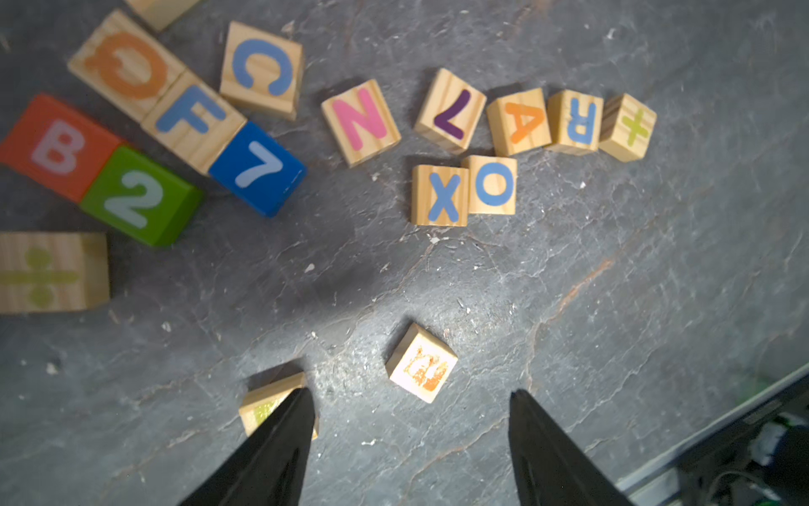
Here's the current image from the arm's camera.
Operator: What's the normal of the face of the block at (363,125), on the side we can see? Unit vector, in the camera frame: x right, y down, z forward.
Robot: (0.23, 0.10, -0.97)
